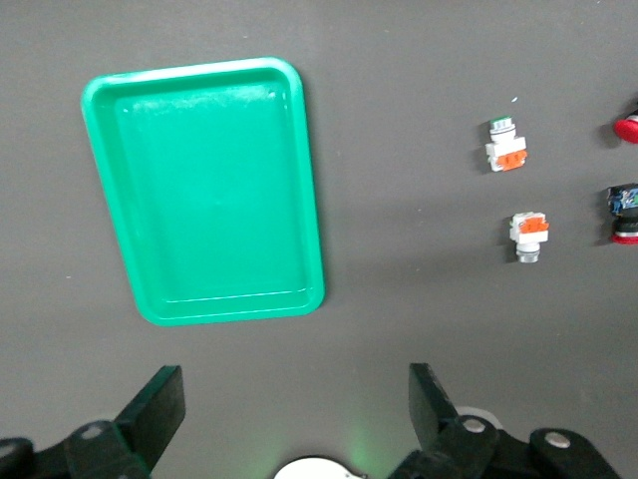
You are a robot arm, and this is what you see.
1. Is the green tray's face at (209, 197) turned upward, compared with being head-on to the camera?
No
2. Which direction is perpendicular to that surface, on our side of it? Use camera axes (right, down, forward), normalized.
[-0.02, 0.31, -0.95]
